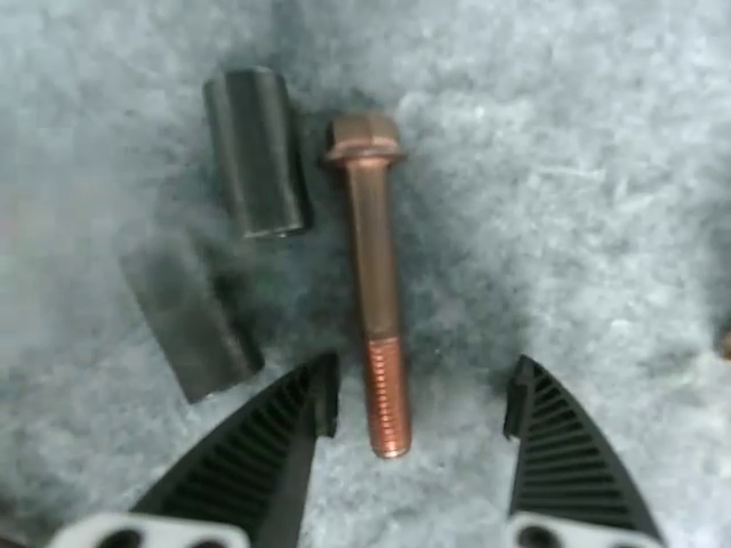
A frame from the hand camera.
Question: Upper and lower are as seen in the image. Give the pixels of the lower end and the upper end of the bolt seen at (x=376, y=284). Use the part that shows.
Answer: (x=394, y=457) and (x=359, y=113)

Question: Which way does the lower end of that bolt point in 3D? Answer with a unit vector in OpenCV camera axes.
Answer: [0.10, 0.99, 0.05]

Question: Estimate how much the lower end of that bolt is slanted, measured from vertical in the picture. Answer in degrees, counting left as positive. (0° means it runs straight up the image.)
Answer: -6

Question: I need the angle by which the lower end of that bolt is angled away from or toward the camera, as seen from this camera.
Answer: Away by 5°

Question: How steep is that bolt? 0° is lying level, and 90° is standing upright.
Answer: 4°

